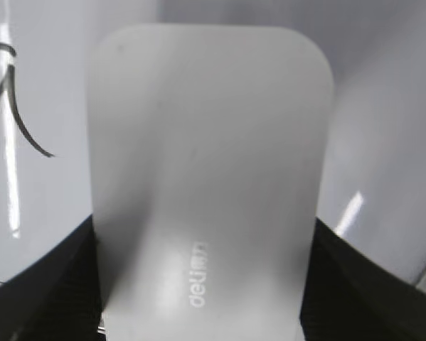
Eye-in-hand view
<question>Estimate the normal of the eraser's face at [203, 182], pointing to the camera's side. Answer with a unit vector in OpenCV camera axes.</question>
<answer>x=-0.02, y=0.33, z=-0.94</answer>
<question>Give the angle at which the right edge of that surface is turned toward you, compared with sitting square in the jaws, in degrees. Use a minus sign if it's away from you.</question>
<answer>4</answer>
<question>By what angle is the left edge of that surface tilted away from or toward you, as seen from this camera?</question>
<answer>Away from me by 3 deg.</answer>
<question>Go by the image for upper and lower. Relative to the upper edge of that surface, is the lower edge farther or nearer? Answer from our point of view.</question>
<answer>Farther.</answer>
